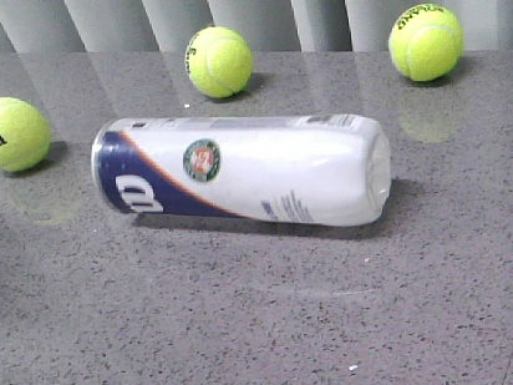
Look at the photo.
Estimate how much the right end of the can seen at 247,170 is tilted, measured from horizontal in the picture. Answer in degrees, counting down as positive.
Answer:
0
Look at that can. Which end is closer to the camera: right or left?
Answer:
right
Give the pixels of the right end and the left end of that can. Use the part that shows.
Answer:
390,169 and 91,170
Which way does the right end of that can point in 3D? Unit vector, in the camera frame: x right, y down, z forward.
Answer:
(0.88, 0.00, -0.47)
